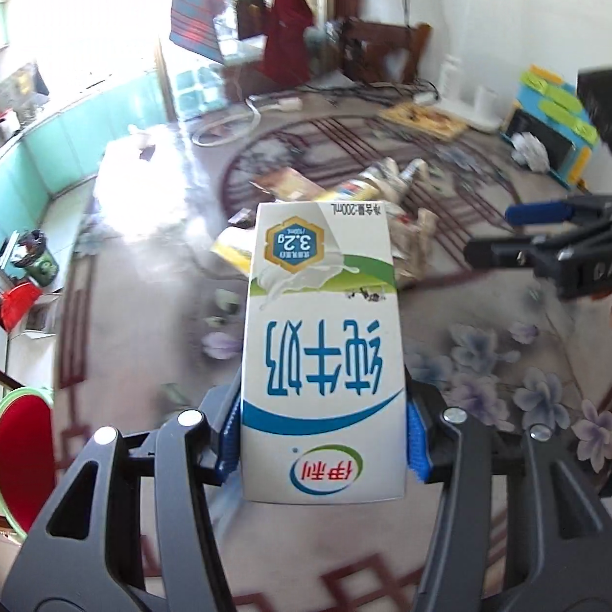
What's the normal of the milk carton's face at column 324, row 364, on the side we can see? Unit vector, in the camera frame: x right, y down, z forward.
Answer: [-0.04, -0.31, -0.95]
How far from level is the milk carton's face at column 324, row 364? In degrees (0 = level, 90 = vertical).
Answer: 16 degrees
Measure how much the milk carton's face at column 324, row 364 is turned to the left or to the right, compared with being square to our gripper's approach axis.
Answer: 0 degrees
